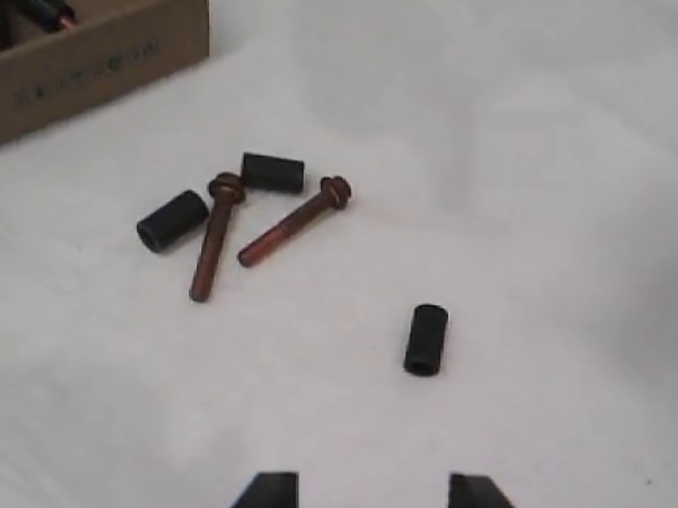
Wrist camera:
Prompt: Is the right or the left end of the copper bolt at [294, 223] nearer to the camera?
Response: Left

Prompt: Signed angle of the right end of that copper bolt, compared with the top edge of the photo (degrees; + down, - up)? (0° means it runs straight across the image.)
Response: -37

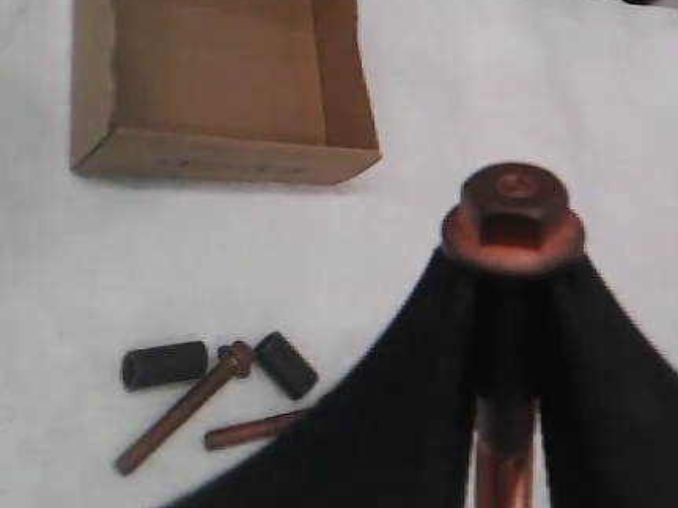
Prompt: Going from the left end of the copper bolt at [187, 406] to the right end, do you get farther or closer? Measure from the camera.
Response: Farther

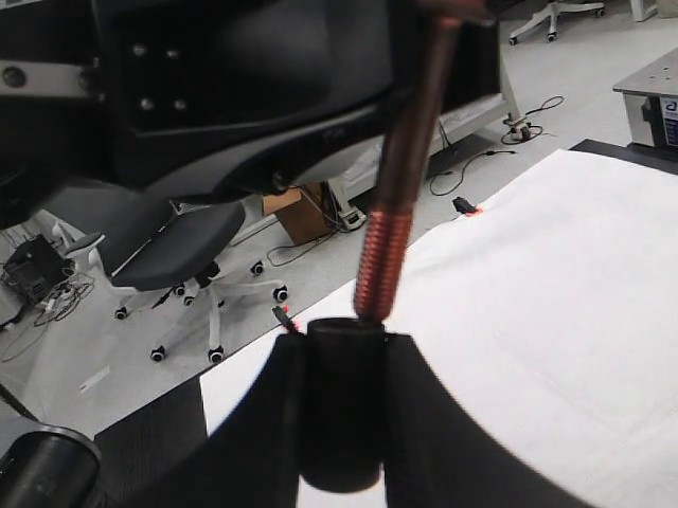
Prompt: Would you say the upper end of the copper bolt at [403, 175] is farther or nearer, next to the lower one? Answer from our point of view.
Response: Nearer

